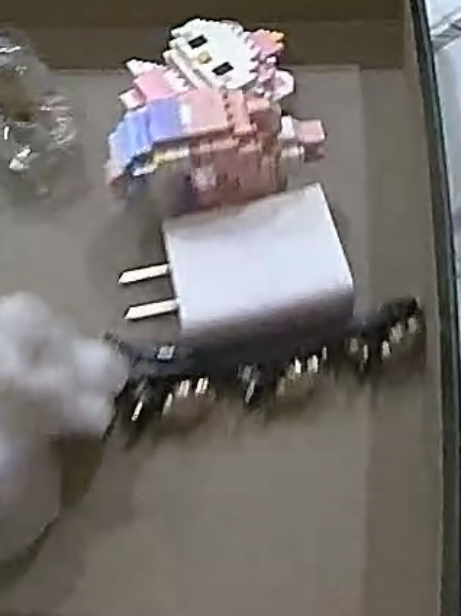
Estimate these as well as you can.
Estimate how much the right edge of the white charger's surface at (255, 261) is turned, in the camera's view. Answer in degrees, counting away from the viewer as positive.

-2

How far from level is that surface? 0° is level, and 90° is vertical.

1 deg

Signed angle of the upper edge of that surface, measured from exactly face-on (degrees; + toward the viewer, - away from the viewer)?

-28

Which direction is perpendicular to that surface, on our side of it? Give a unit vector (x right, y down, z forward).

(-0.05, -0.42, -0.90)

